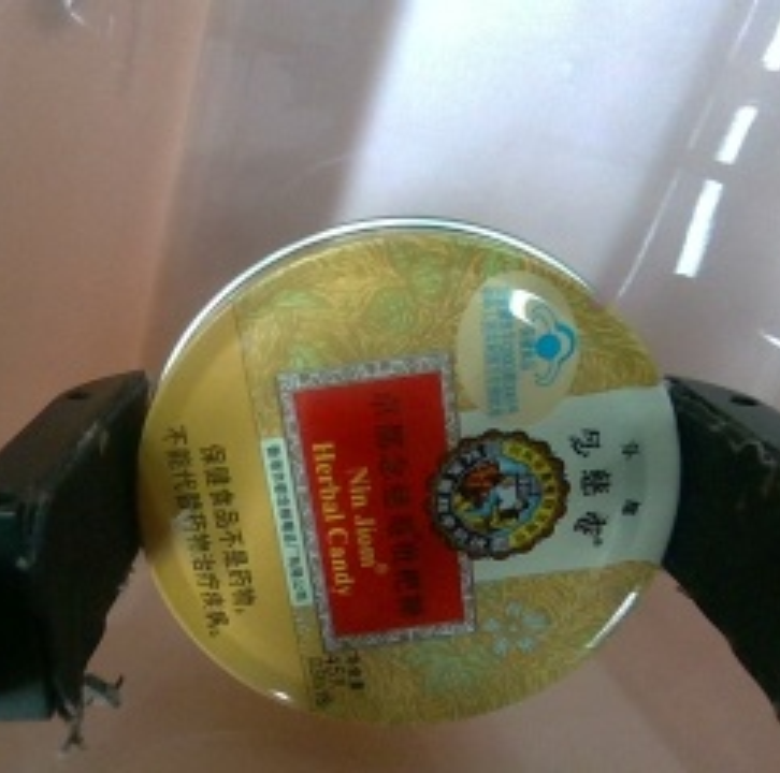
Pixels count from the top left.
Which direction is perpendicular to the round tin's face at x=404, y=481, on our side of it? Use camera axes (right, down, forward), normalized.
[0.09, 0.24, -0.97]
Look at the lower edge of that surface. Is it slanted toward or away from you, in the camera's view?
away
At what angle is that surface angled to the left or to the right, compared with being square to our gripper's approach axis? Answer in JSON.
{"direction": "none", "degrees": 0}
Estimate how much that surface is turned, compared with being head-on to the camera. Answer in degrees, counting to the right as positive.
7
